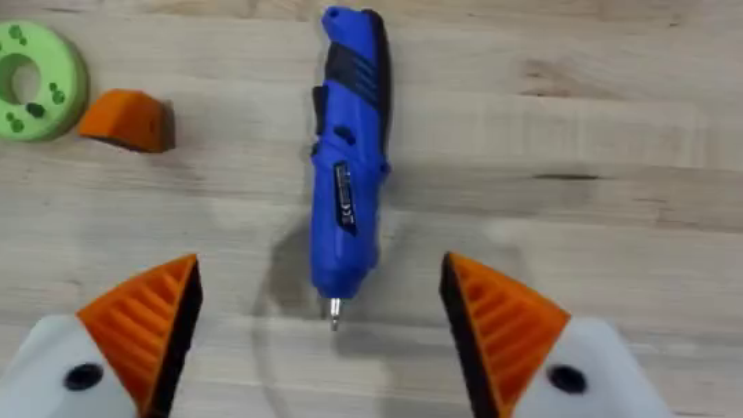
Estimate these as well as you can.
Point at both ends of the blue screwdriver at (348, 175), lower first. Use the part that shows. (334, 329) and (362, 8)
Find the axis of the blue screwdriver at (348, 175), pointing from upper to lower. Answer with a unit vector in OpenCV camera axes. (-0.08, 0.99, -0.06)
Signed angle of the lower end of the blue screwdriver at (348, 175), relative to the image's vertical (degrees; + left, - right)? 5
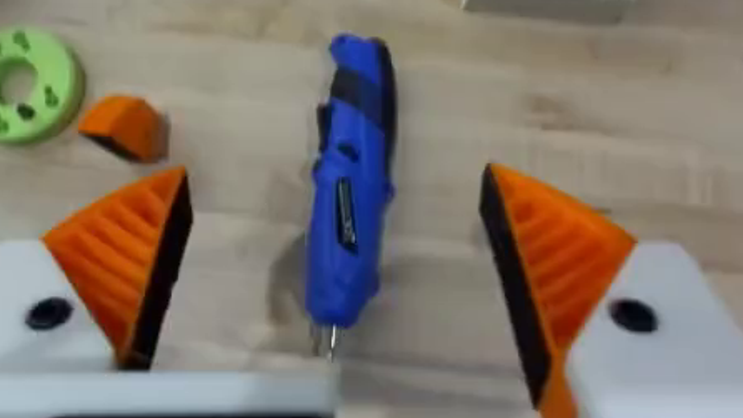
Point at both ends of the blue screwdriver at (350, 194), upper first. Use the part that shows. (365, 36) and (334, 357)
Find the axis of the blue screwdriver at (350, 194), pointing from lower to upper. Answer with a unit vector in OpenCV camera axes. (0.09, -0.98, 0.19)
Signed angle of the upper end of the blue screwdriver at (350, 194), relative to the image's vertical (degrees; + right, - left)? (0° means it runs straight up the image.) 6
